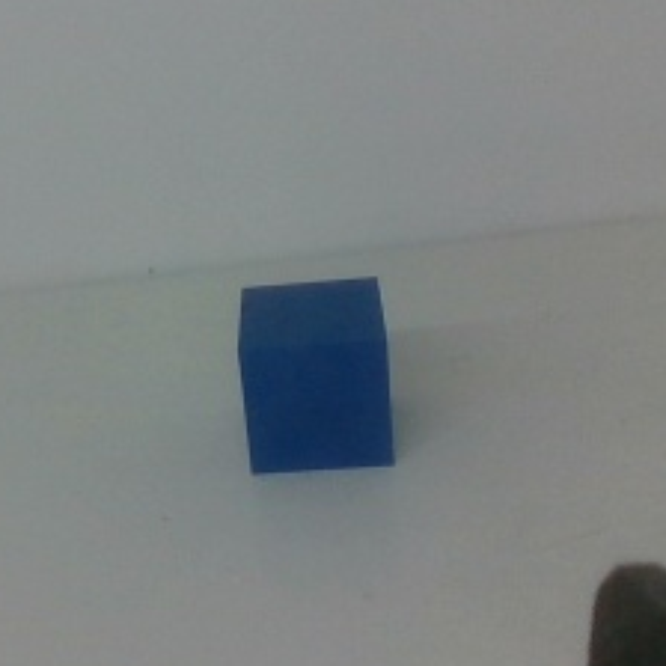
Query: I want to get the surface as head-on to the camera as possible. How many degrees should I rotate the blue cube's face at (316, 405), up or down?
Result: turn it 38 deg up
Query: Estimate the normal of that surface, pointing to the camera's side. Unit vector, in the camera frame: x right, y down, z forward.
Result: (0.03, 0.57, -0.82)
